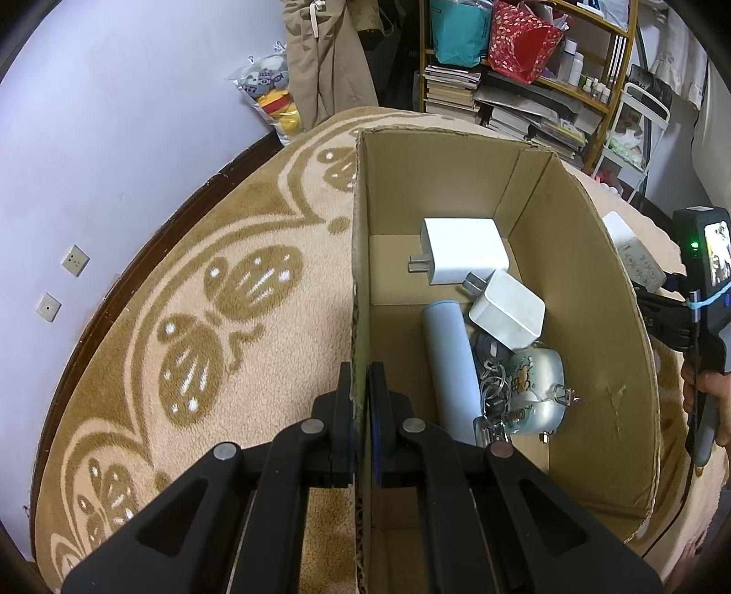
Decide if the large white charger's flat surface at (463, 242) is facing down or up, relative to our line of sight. up
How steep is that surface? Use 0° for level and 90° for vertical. 4°
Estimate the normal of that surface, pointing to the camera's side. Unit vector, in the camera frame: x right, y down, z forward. x=-0.05, y=-0.44, z=-0.90
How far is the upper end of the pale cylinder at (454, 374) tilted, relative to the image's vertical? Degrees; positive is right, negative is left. -9
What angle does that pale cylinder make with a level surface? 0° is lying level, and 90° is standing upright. 1°
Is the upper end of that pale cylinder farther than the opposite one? yep
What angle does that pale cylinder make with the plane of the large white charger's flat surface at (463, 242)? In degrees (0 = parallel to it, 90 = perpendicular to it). 2°
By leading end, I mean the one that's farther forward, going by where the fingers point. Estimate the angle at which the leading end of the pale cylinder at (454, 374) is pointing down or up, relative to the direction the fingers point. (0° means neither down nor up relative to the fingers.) up by 46°
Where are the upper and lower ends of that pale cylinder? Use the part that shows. (440, 301) and (464, 447)
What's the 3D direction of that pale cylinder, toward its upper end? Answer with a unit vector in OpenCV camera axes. x=-0.08, y=-0.87, z=0.48
